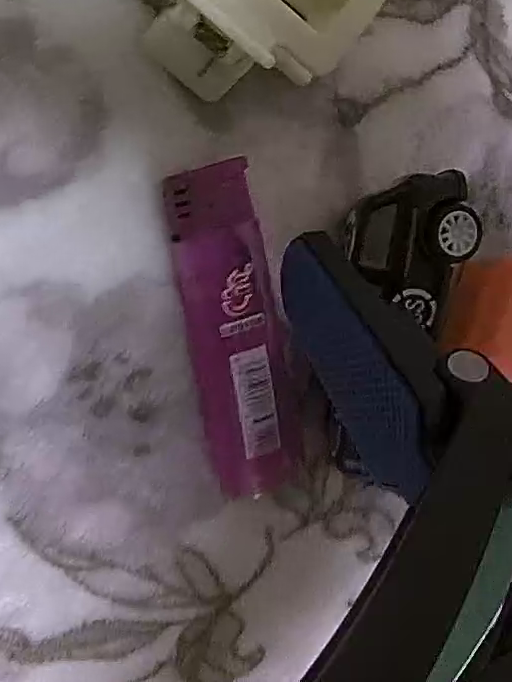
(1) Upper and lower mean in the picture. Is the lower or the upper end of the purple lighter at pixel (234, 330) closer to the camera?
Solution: upper
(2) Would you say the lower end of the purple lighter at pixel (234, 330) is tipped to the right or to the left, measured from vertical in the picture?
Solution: right
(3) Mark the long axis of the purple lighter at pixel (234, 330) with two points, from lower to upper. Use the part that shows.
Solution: (258, 493) and (202, 166)
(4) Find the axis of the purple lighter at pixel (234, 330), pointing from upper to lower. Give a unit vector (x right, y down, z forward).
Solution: (0.18, 0.94, 0.28)
